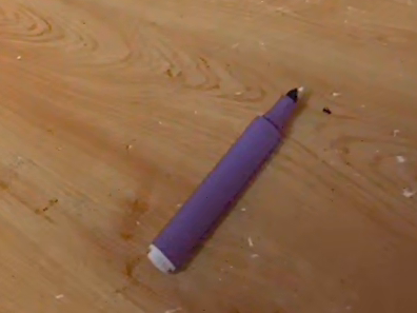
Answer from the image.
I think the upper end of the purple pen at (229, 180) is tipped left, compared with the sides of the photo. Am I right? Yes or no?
No.
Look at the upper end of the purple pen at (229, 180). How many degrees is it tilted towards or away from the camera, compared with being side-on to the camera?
Away from the camera by 18 deg.
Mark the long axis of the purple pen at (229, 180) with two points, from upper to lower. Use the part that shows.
(301, 89) and (158, 269)
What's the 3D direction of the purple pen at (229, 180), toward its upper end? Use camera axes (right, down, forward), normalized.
(0.61, -0.73, 0.31)
